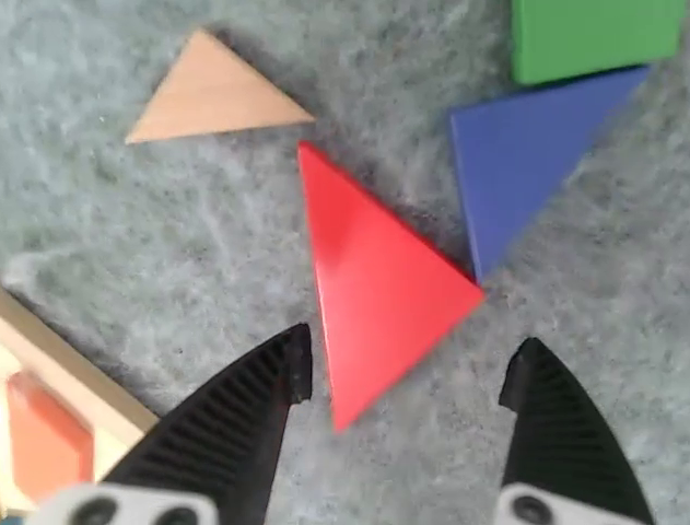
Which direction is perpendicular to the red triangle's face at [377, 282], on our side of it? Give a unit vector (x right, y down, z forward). (-0.11, 0.32, -0.94)
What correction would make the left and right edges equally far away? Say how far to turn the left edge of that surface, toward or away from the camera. Turn it toward the camera by 3°.
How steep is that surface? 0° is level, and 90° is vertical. 5°.
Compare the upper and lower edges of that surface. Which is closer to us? Upper.
